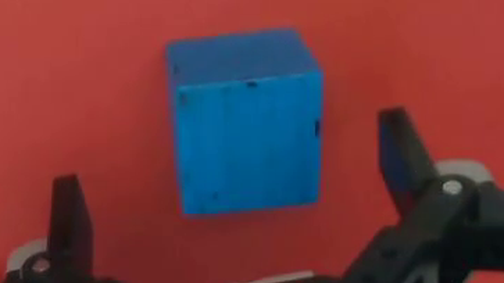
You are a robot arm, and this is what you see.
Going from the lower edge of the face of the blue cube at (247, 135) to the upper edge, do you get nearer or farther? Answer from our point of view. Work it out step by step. Normal (right, down, forward): x=0.16, y=0.40, z=-0.90
Result: nearer
